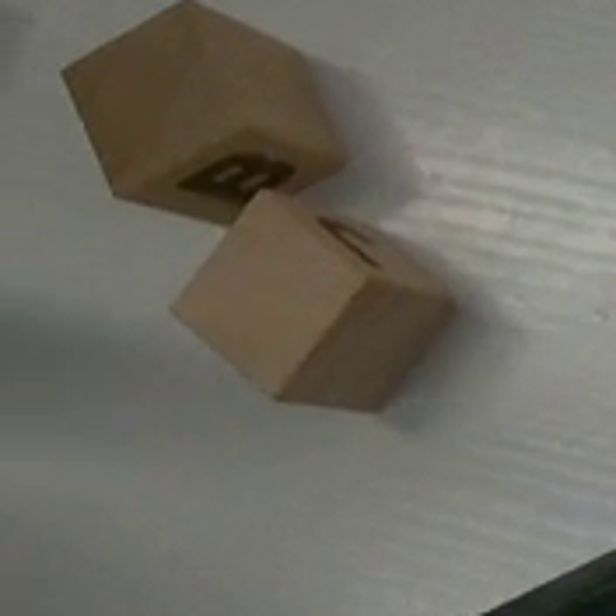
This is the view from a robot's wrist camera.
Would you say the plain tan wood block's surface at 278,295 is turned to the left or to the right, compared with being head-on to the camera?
left

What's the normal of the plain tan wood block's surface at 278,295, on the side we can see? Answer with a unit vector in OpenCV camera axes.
(-0.60, -0.17, -0.78)

